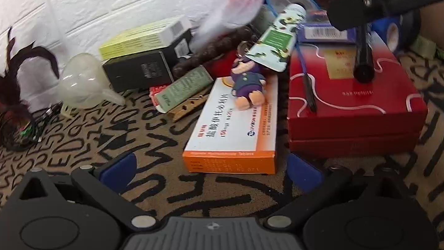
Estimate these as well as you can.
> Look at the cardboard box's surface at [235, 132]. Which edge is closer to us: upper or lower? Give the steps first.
Normal (right, down, forward): x=-0.20, y=-0.71, z=-0.67
Result: The lower edge
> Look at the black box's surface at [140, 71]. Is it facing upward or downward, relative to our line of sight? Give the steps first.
Normal (right, down, forward): x=-0.21, y=0.63, z=-0.74
Result: Downward
